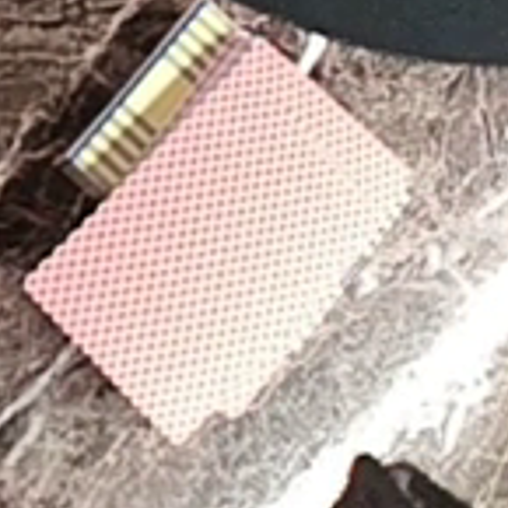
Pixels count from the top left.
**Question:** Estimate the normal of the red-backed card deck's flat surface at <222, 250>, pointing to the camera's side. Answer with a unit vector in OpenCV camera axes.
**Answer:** (0.35, -0.07, -0.93)

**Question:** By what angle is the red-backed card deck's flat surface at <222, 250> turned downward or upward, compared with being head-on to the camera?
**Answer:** upward by 4 degrees

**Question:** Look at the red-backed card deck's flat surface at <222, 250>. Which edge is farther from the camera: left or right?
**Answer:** the right edge

